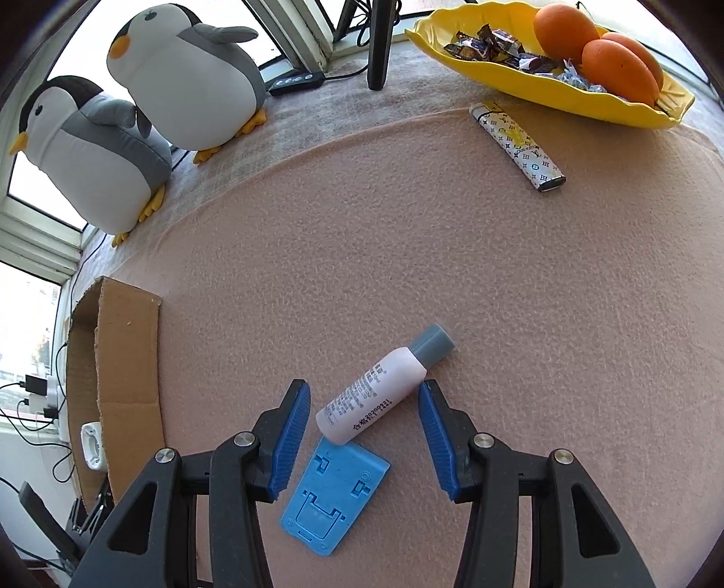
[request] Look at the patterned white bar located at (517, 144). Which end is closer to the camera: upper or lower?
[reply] Lower.
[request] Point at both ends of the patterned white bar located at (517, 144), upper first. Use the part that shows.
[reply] (476, 102) and (554, 191)
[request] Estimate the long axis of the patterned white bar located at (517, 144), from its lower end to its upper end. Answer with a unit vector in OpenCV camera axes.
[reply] x=-0.28, y=-0.89, z=0.37
